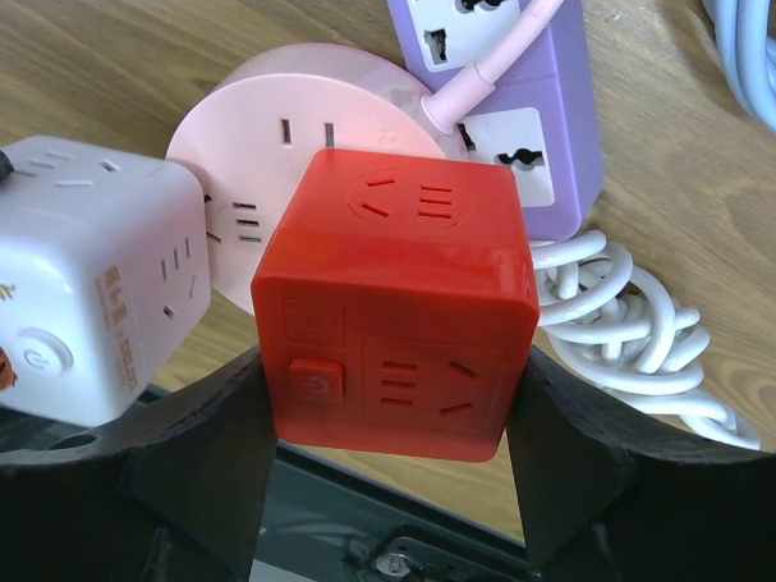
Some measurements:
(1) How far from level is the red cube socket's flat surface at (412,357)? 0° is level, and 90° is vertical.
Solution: 5°.
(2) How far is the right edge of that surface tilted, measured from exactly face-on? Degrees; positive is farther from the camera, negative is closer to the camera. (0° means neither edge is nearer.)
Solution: -3
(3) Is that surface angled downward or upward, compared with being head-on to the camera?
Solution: Down.
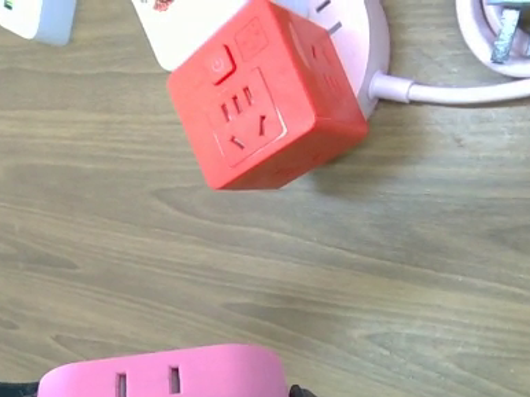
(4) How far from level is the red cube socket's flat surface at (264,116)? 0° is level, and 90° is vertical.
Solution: 1°.
